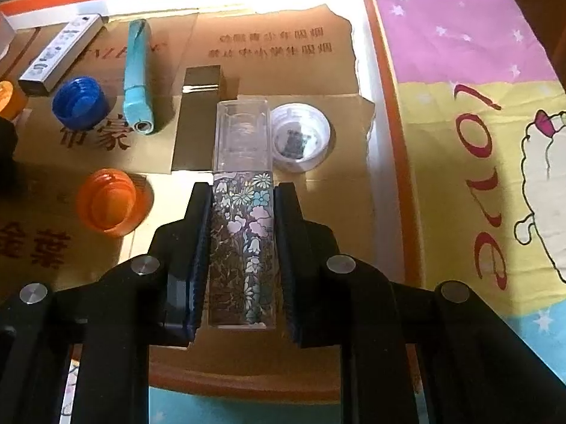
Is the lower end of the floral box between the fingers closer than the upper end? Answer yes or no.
yes
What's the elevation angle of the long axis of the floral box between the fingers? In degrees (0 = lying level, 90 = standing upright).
2°
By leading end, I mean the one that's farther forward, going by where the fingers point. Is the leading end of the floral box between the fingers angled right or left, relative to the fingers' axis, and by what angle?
1° left
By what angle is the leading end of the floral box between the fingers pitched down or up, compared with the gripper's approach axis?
36° up
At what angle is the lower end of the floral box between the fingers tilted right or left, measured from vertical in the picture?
1° right
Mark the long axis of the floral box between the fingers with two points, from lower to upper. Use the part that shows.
<244, 330> and <241, 98>
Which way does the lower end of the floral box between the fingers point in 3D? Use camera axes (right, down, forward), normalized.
[0.07, 0.93, -0.36]
